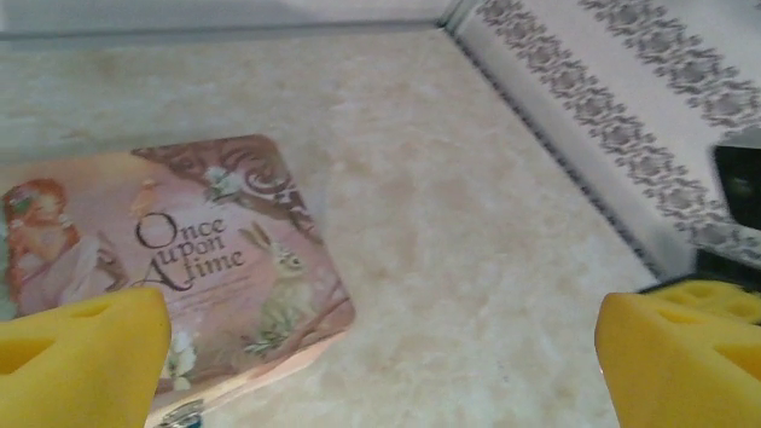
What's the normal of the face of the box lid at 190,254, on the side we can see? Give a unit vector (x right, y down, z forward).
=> [0.40, -0.52, -0.75]
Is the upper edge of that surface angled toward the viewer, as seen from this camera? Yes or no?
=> No
